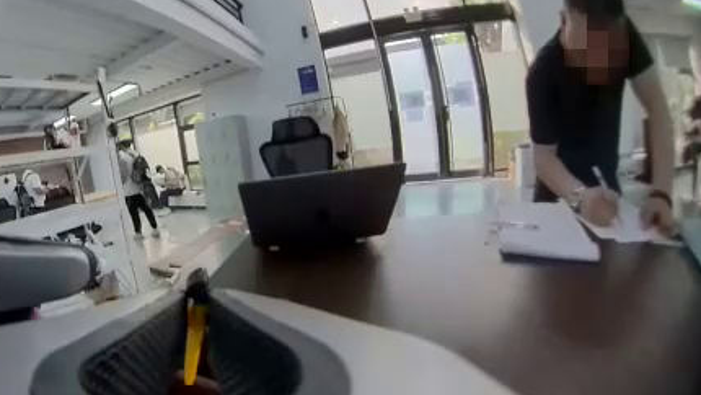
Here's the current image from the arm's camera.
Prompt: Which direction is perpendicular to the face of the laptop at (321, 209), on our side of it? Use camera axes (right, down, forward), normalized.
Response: [0.25, 0.75, -0.61]

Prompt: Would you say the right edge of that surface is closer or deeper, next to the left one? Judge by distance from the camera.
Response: deeper

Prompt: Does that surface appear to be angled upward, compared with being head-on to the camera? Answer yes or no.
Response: no

